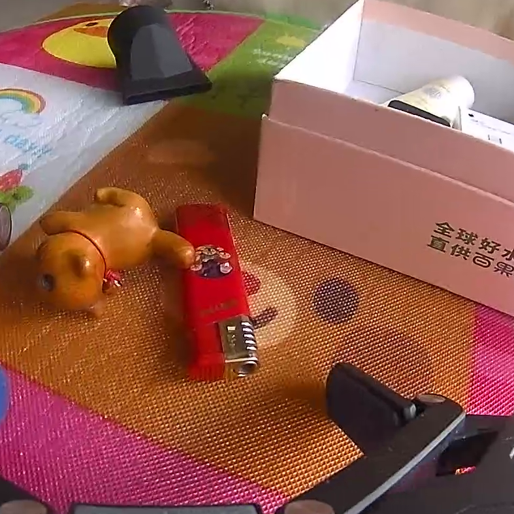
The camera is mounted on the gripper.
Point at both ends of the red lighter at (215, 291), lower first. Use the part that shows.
(224, 380) and (205, 201)
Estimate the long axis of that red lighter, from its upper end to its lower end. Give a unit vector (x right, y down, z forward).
[0.14, 0.70, -0.70]
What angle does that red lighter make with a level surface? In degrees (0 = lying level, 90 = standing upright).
0 degrees
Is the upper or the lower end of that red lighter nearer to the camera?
The lower end
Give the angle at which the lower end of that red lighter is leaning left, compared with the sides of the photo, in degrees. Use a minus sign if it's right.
-6
